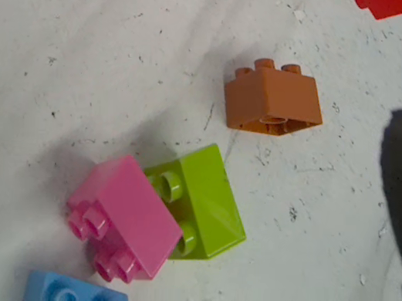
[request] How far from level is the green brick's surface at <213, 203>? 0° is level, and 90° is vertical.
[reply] 1°.
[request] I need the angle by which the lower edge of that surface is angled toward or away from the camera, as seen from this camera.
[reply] Toward the camera by 6°.
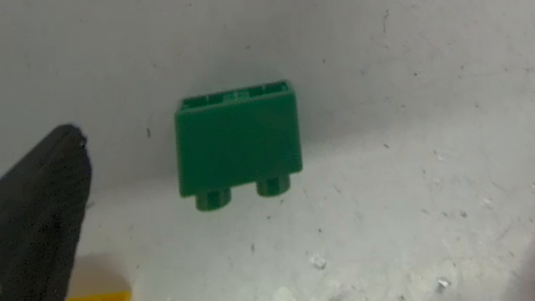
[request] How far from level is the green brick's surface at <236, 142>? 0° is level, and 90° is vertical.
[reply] 1°.
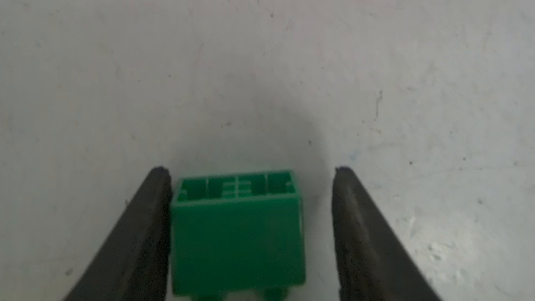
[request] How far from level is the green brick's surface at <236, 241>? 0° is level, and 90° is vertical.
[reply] 1°.
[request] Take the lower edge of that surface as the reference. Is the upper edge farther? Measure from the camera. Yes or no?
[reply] No.
